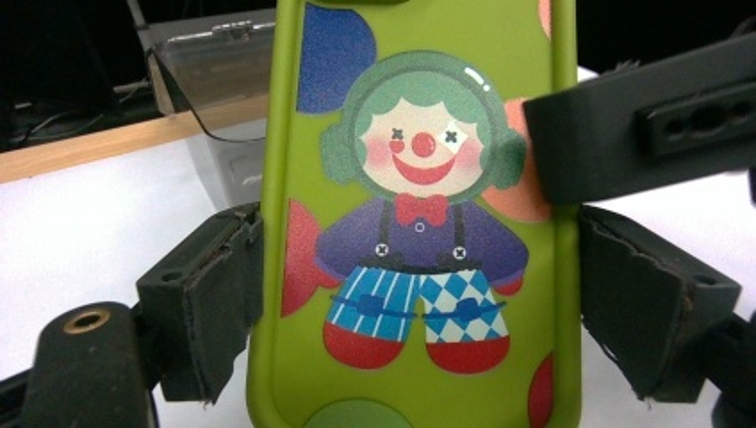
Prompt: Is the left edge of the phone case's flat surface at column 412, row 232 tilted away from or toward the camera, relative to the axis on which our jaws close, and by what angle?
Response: 0 degrees

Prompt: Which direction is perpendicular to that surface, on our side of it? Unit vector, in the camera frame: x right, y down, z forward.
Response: (0.01, -0.11, -0.99)

